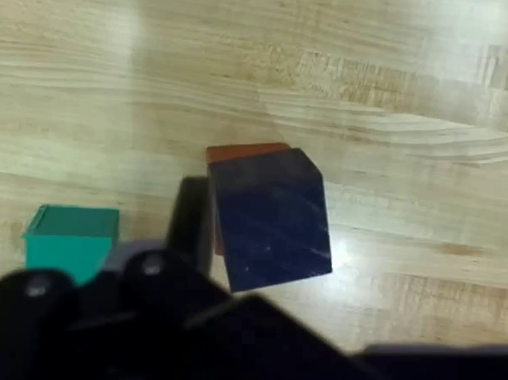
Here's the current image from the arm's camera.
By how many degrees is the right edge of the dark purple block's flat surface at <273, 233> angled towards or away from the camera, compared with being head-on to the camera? 6° away from the camera
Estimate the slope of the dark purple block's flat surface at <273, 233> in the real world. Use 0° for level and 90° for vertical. 11°
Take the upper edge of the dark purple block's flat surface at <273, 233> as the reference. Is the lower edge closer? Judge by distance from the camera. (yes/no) no
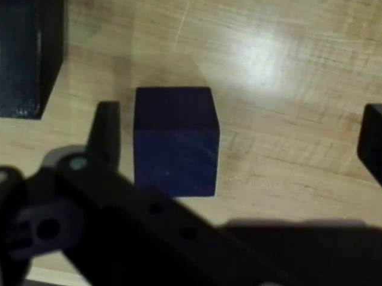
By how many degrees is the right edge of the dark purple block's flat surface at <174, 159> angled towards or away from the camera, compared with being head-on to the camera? 2° away from the camera
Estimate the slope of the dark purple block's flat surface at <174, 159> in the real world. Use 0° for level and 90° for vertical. 2°
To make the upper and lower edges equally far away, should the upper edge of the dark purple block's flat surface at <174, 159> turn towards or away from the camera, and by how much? turn it 37° away from the camera
